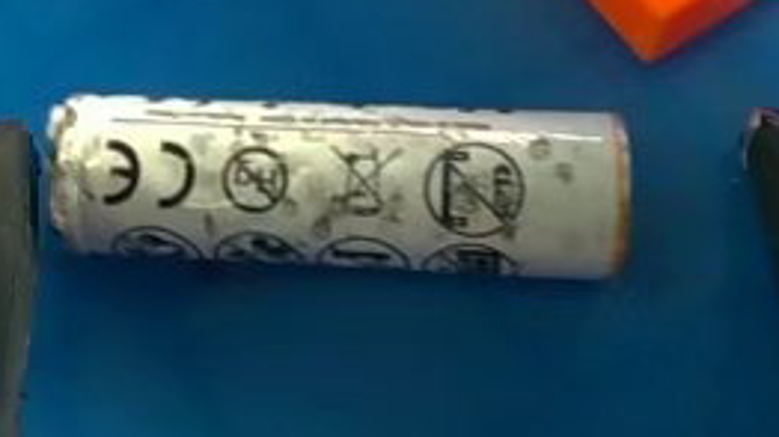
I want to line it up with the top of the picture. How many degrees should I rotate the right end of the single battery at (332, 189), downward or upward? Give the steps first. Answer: Ends: right (631, 195); left (42, 183)
Result: Turn it 1 degree upward.
